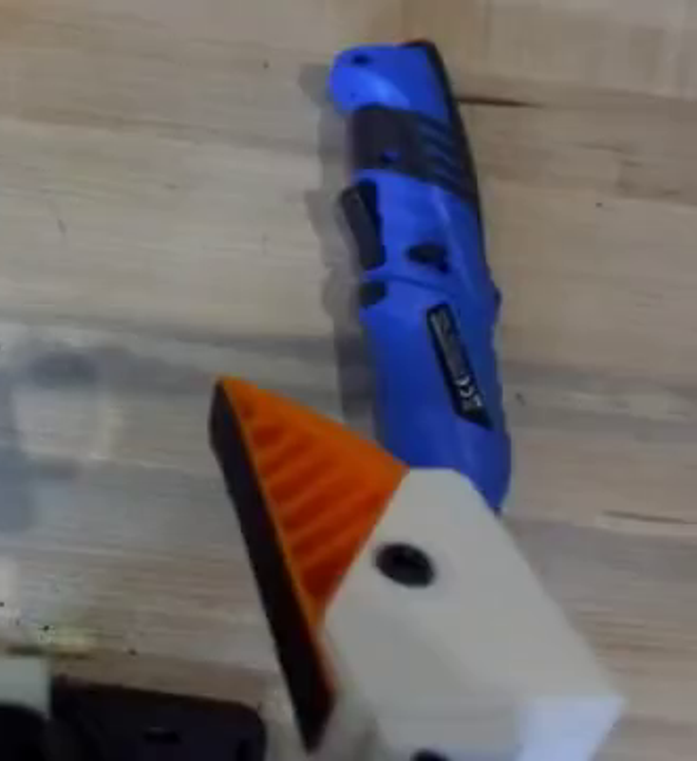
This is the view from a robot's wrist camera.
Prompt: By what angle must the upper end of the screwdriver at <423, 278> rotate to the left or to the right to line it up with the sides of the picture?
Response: turn it 8° to the right

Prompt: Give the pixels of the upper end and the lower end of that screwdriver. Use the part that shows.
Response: <389, 37> and <455, 514>

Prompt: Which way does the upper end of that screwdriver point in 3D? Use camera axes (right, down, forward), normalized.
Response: x=-0.12, y=-0.99, z=0.01

